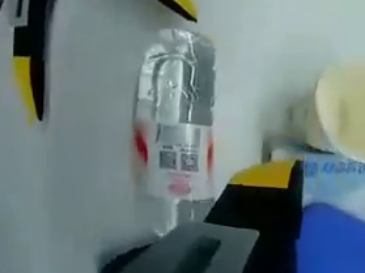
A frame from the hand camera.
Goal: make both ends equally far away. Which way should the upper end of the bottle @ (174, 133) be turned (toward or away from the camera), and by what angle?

Turn it toward the camera by 3 degrees.

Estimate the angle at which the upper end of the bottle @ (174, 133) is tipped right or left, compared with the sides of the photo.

0 degrees.

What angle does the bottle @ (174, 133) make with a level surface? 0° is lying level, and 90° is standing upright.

1 degree.

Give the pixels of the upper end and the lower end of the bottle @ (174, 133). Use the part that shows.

(181, 29) and (182, 237)

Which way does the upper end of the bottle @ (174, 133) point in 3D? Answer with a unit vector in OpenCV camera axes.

[0.03, -1.00, 0.03]

